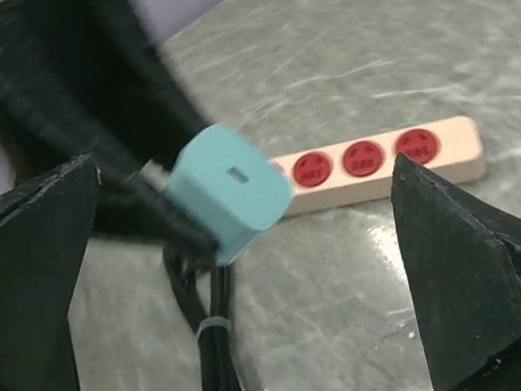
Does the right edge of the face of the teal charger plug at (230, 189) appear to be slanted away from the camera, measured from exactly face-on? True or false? True
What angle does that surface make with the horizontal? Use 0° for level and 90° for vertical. 46°
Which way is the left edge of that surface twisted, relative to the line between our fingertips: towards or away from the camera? Towards the camera
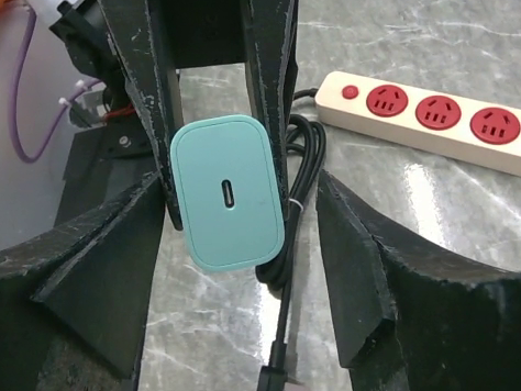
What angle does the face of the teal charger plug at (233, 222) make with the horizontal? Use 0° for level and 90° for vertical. 44°
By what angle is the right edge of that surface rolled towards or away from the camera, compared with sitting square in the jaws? Away from the camera by 4°
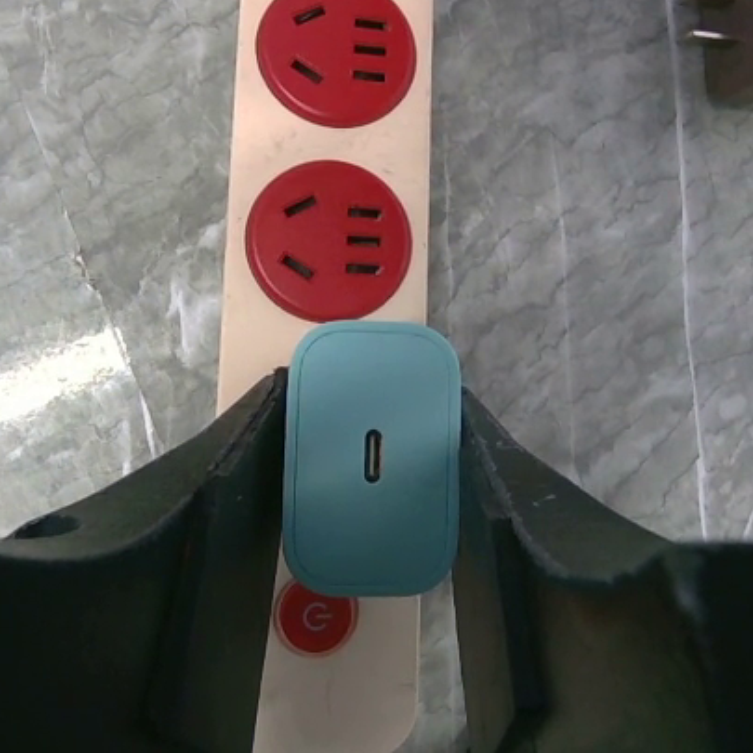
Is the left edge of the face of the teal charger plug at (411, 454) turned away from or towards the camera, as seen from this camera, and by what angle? Away from the camera by 1°
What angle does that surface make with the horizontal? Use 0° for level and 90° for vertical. 16°
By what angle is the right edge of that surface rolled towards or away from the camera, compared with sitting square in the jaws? Towards the camera by 2°
